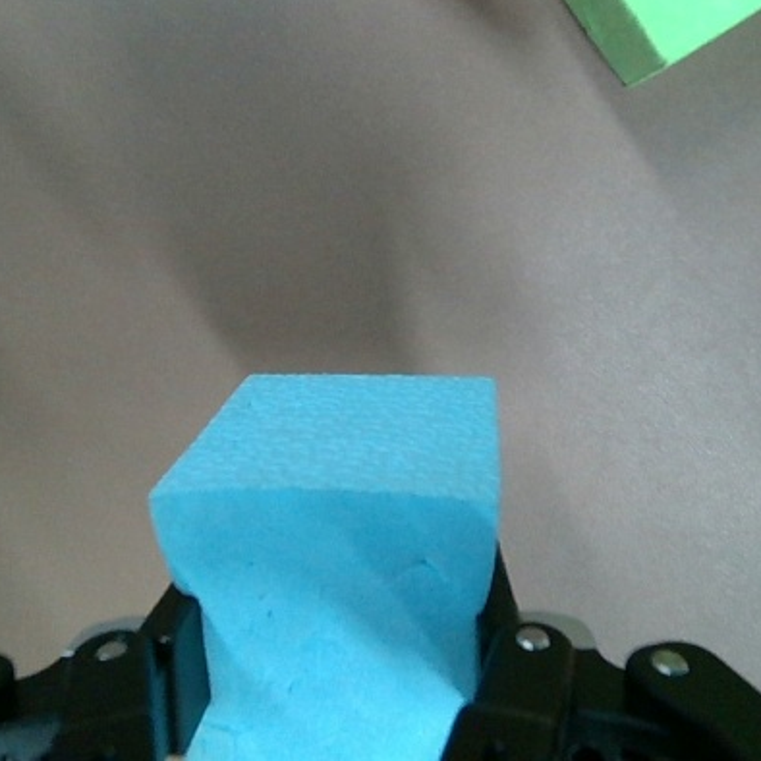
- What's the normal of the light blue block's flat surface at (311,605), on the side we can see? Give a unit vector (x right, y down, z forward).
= [-0.11, 0.34, -0.93]
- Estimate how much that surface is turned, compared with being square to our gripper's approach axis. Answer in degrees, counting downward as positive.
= 7
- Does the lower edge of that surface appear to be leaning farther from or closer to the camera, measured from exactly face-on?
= Farther
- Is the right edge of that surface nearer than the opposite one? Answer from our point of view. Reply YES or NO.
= YES
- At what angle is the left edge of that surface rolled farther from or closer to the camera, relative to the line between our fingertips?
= Farther by 6°
